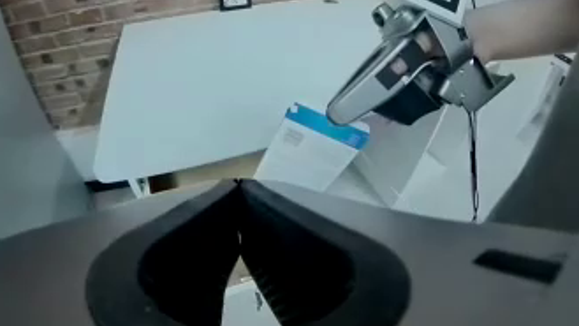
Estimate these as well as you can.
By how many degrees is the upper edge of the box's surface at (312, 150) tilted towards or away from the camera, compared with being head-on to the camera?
towards the camera by 39°
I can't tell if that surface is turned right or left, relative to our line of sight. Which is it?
left
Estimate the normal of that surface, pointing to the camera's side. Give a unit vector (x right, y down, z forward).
[-0.20, 0.65, -0.73]
